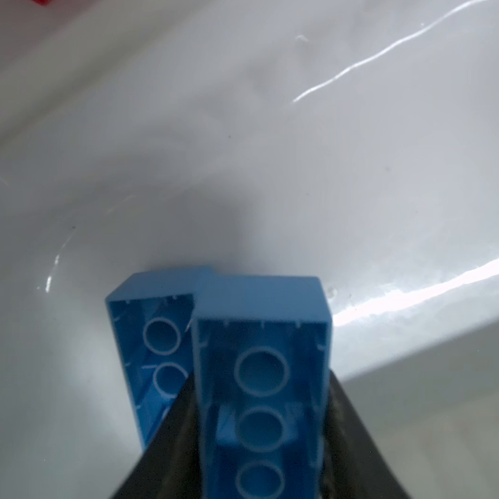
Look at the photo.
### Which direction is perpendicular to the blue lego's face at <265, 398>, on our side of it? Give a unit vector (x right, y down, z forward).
[-0.03, 0.29, -0.96]

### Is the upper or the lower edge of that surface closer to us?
The upper edge

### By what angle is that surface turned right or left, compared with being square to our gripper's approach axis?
0 degrees

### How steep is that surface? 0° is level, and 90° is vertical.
8 degrees

